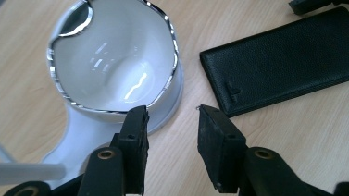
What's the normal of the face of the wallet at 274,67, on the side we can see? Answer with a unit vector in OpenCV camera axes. [-0.02, -0.29, -0.96]
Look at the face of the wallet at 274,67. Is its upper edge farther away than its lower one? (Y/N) Y
